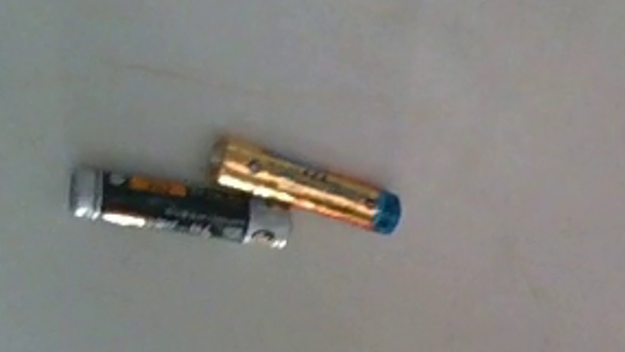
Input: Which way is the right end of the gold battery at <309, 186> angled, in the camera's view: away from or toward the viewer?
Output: away
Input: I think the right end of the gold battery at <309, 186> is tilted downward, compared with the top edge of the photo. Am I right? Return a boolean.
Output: true
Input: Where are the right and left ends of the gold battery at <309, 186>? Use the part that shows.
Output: <401, 216> and <210, 155>
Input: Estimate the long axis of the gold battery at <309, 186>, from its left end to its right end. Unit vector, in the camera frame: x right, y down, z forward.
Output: [0.90, 0.28, 0.34]
